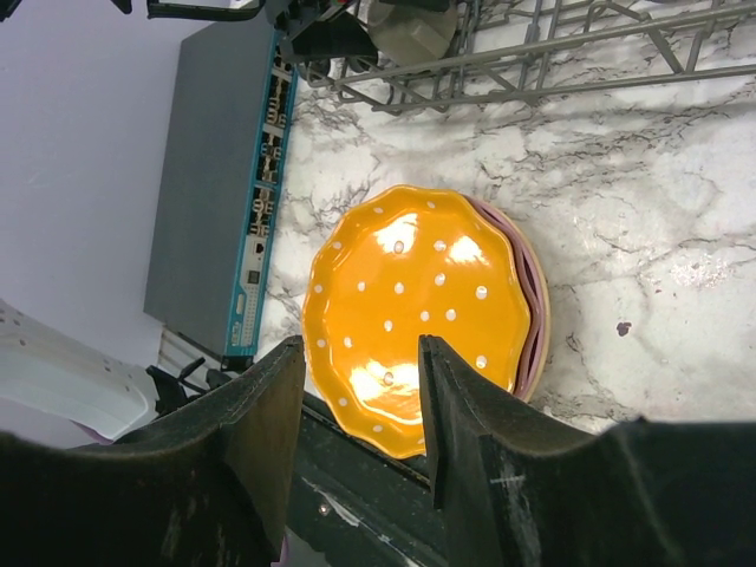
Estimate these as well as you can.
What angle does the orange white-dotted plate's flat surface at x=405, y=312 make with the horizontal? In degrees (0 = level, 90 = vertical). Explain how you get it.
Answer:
Normal (right, down, forward): x=-0.62, y=-0.08, z=-0.78
Up: x=-0.70, y=-0.08, z=-0.71
Result: 6°
